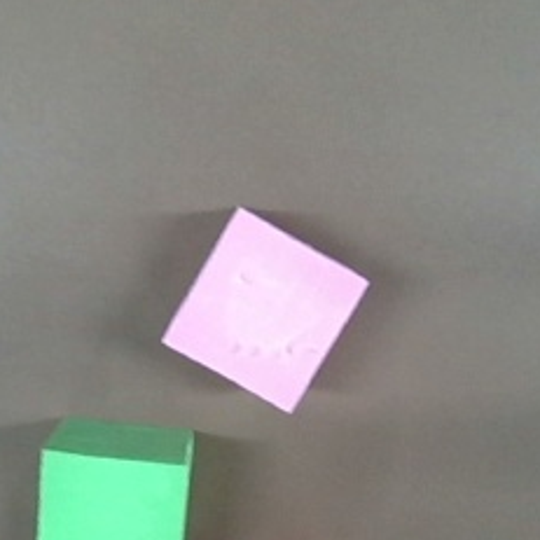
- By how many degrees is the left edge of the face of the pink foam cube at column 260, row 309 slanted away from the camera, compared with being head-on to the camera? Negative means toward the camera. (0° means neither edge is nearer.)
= -2
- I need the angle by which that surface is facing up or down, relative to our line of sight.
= 6 degrees down.
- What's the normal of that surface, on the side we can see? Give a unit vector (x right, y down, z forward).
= x=0.05, y=0.07, z=-1.00
